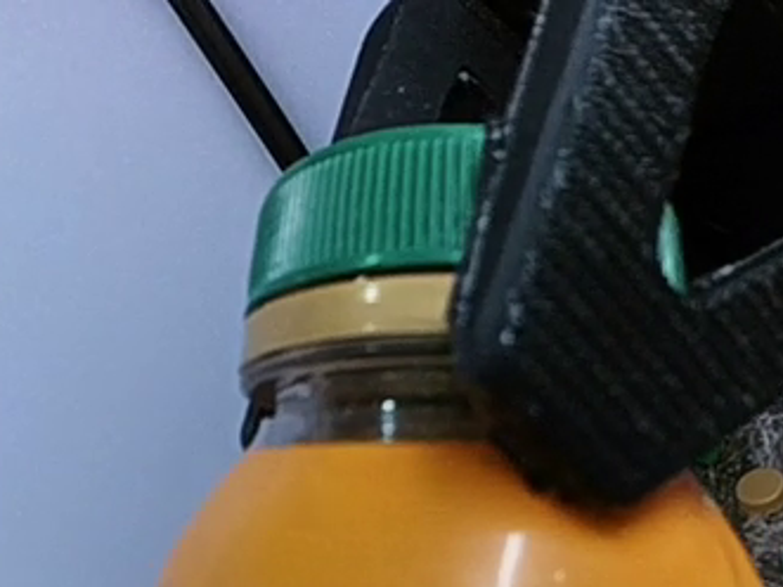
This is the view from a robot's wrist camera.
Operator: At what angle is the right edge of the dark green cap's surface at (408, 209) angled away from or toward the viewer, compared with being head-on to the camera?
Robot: 3 degrees toward the viewer
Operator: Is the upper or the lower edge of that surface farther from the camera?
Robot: the upper edge
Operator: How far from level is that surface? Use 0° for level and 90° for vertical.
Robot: 53 degrees
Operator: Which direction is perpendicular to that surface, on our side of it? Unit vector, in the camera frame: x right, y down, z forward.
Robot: x=-0.06, y=-0.36, z=-0.93
